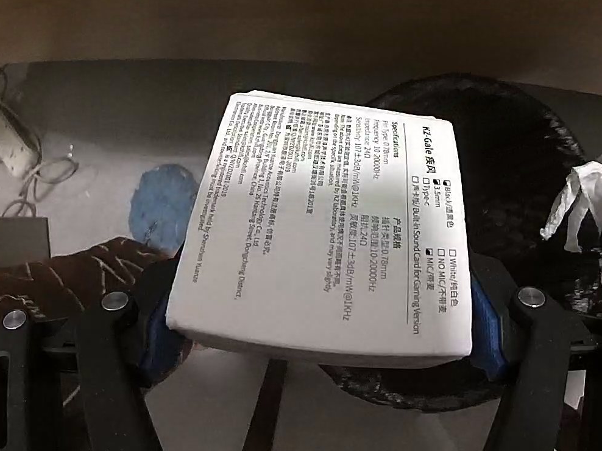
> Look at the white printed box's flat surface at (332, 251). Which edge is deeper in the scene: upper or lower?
the upper edge
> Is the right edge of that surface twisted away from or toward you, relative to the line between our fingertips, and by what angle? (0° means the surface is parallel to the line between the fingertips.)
away from me by 4 degrees
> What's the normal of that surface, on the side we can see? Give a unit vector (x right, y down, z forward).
(0.04, -0.39, -0.92)
